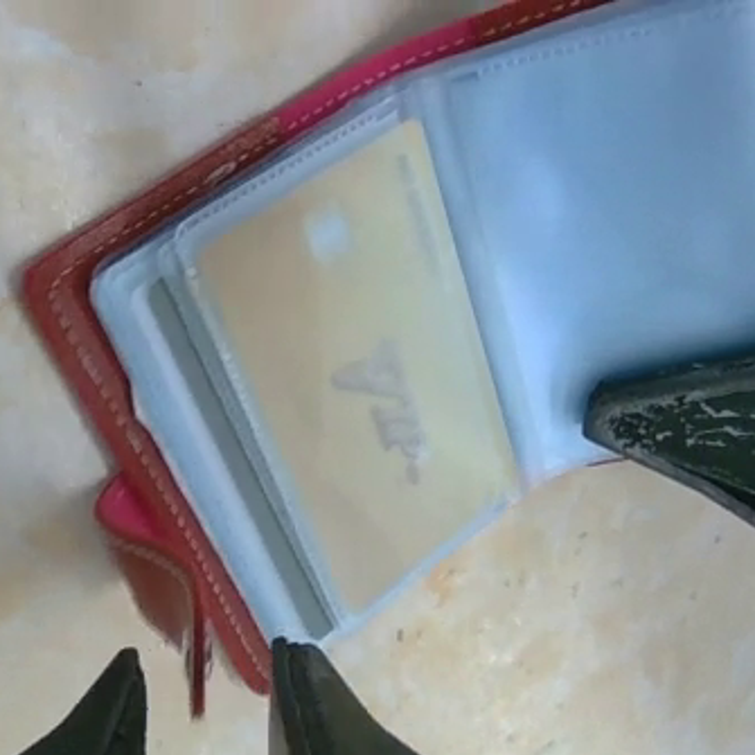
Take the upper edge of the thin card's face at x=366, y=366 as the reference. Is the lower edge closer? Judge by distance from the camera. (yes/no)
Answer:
no
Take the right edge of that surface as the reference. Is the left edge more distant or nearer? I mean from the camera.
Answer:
nearer
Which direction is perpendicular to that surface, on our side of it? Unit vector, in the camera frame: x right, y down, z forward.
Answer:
[0.60, 0.13, -0.79]
